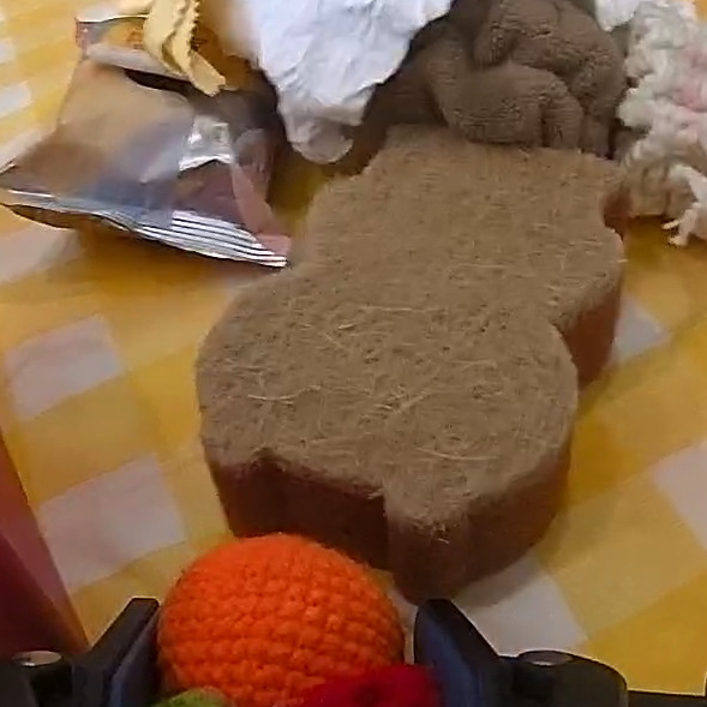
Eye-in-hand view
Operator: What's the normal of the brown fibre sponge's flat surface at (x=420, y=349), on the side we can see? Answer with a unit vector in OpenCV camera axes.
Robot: [-0.09, -0.70, -0.71]
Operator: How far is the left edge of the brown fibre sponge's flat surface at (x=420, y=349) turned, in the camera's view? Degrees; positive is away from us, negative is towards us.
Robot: 3
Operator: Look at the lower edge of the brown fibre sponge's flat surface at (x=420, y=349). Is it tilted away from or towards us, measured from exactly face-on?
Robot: Towards
